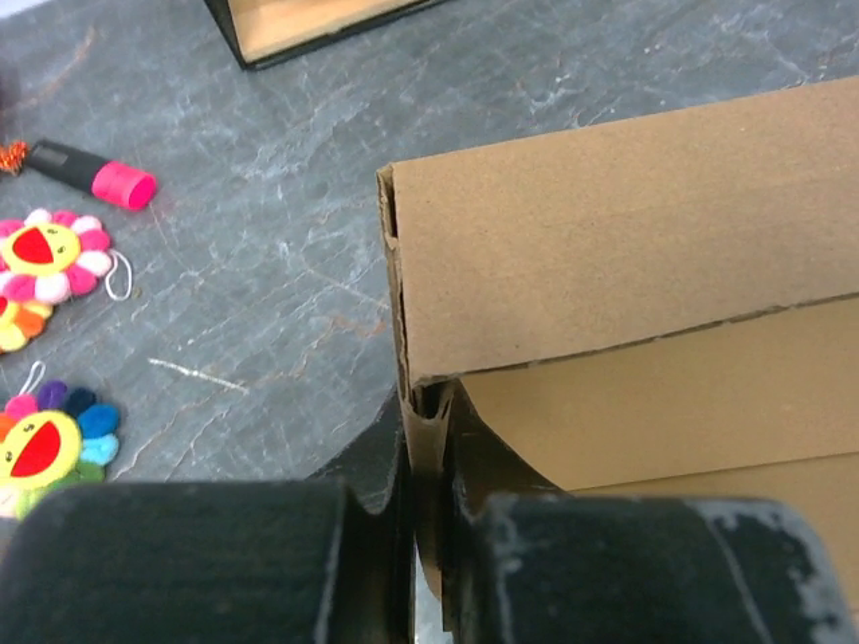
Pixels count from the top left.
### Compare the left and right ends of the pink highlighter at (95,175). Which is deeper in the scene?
Left

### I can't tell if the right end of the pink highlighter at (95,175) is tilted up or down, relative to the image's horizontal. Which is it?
Down

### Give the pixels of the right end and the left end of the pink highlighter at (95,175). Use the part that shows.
(154,196) and (27,151)

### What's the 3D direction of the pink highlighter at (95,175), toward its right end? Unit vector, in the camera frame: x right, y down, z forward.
[0.89, 0.34, -0.31]

